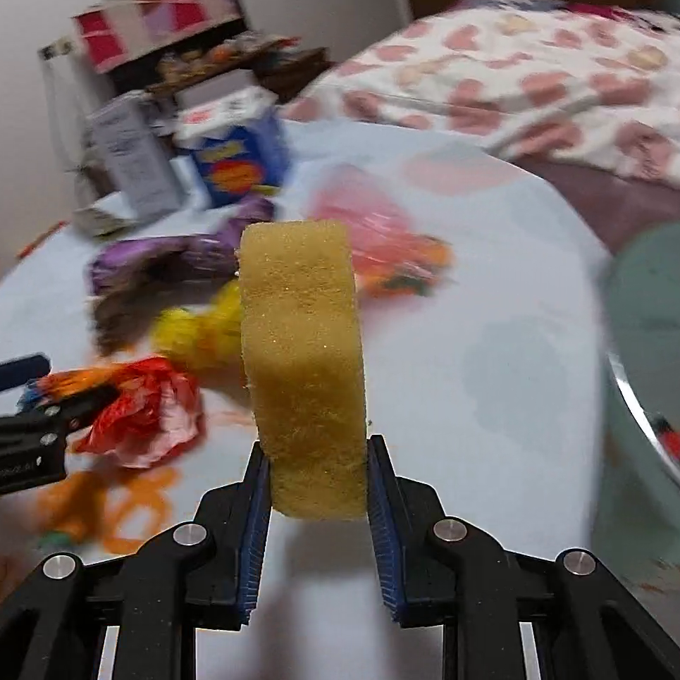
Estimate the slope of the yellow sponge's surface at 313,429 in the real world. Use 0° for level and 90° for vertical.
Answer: 66 degrees
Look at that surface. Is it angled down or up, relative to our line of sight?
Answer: down
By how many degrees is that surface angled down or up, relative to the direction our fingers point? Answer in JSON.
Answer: {"direction": "down", "degrees": 6}
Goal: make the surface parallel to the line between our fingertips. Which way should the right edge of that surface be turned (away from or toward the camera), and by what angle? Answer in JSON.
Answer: {"turn": "away", "degrees": 1}
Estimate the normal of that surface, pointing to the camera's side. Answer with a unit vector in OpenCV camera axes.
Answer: (0.04, 0.35, -0.93)
